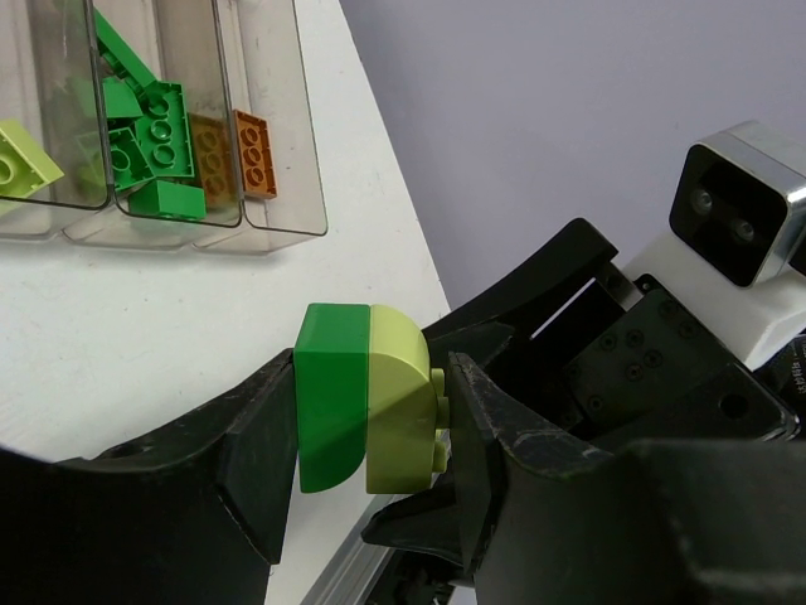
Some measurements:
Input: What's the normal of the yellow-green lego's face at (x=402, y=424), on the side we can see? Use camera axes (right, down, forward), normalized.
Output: [0.06, 0.38, -0.92]
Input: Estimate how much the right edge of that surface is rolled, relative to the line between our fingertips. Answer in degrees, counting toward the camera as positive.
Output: -3
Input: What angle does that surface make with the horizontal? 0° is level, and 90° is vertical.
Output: 62°
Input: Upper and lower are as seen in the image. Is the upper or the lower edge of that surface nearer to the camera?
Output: upper
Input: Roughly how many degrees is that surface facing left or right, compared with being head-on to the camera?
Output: right by 4°
